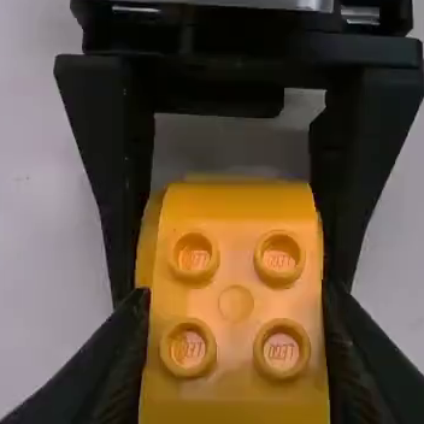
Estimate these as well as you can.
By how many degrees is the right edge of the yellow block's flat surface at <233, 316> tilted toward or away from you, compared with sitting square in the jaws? 0°
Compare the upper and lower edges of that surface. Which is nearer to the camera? lower
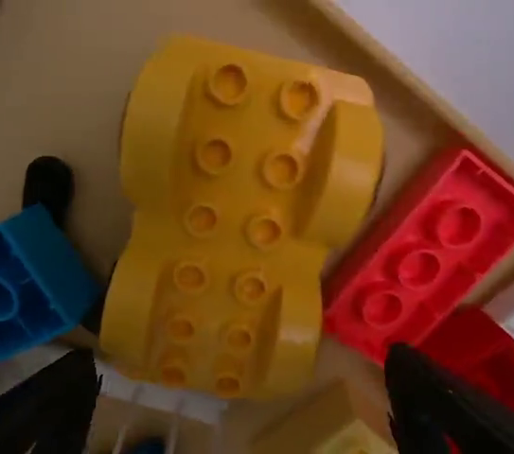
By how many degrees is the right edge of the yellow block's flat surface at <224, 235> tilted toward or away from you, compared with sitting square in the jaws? 1° away
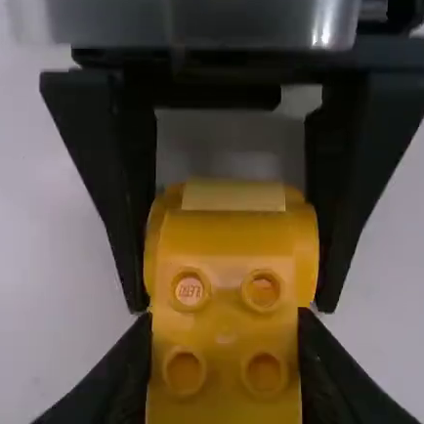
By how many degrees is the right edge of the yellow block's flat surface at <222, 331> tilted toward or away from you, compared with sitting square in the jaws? 1° toward
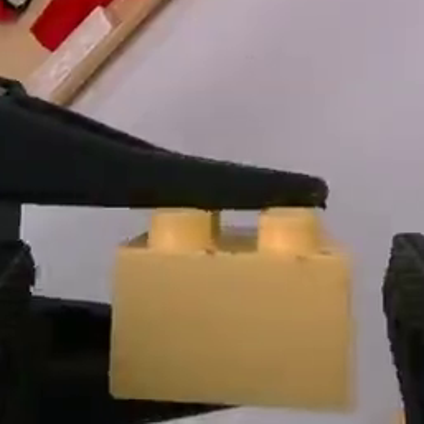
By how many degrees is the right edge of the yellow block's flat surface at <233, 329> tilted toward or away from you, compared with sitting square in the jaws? 5° toward
